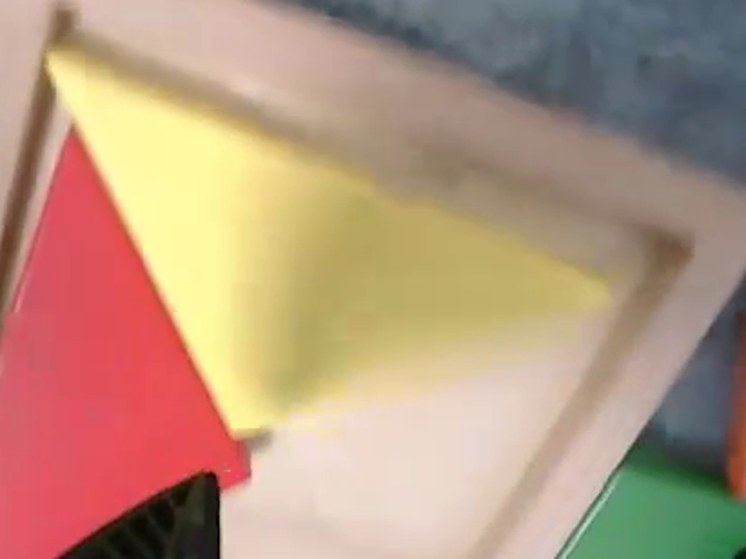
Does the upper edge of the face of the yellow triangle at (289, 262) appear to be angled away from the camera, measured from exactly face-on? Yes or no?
no
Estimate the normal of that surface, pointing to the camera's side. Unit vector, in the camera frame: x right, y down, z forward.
[0.10, 0.38, -0.92]
